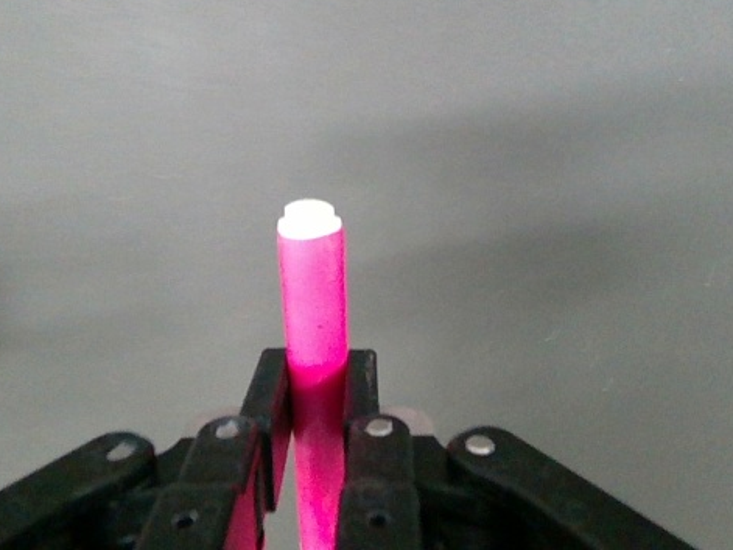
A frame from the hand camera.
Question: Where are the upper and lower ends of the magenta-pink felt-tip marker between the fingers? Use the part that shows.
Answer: x=310, y=199 and x=324, y=549

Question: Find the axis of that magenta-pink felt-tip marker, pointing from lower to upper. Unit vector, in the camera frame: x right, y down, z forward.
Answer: [-0.01, -0.92, -0.39]

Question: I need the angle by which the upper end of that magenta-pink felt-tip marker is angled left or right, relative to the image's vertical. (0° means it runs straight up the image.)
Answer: 2° left

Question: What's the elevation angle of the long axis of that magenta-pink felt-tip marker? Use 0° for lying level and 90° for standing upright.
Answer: 2°

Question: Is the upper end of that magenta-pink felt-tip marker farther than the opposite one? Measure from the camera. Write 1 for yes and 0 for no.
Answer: 0

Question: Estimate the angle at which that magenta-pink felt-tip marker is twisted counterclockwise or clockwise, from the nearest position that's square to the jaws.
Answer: 0°

